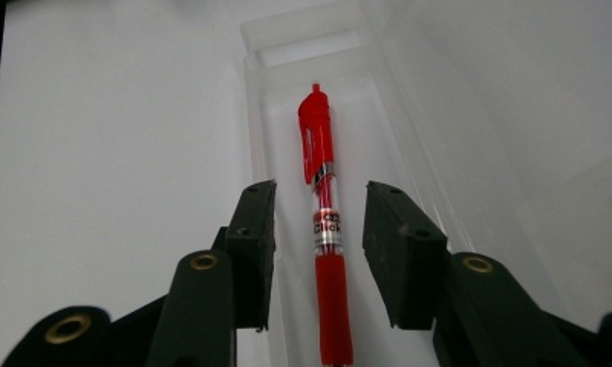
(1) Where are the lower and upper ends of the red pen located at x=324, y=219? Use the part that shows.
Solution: x=339, y=366 and x=310, y=85
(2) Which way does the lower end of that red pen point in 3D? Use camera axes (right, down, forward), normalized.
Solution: (0.07, 0.88, -0.47)
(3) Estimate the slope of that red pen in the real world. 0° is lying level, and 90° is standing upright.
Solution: 0 degrees.
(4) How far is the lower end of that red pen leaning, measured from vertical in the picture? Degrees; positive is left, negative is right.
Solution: -6
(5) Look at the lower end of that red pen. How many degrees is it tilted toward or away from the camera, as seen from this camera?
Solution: Toward by 26 degrees.
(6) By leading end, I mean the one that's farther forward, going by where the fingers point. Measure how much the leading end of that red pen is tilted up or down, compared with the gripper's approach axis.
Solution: Up by 43 degrees.
